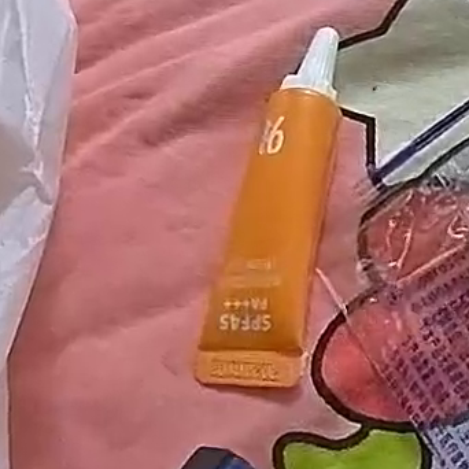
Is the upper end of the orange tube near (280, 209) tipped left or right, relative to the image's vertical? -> right
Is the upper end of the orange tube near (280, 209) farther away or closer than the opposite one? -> farther away
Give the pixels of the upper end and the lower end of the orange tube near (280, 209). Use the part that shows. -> (328, 27) and (243, 394)
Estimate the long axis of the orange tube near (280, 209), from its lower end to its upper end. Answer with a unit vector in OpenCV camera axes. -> [0.23, -0.92, 0.31]
